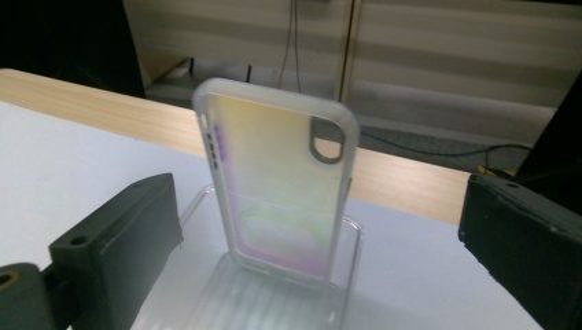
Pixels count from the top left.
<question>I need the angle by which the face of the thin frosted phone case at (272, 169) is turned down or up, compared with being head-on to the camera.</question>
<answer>down by 47°</answer>
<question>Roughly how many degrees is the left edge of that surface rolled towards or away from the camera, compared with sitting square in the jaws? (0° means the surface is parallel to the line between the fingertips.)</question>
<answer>away by 15°</answer>
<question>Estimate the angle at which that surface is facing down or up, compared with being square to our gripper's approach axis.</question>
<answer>down by 28°</answer>
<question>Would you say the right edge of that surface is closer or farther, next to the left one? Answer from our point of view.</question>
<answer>closer</answer>
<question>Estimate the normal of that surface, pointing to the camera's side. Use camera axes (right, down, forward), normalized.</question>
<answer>(-0.26, 0.69, -0.68)</answer>
